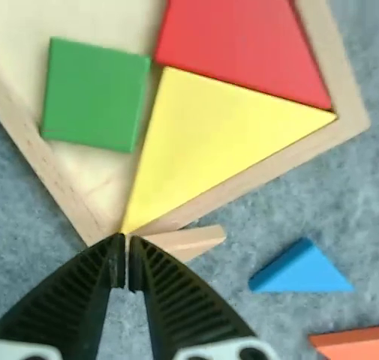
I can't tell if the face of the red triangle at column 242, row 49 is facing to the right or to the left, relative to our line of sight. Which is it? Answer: right
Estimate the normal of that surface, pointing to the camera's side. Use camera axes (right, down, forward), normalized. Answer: (0.18, 0.28, -0.94)
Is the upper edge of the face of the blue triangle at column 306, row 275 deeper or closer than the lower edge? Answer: closer
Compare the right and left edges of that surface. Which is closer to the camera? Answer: left
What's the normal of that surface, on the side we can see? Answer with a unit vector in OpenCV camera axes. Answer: (0.16, 0.32, -0.94)
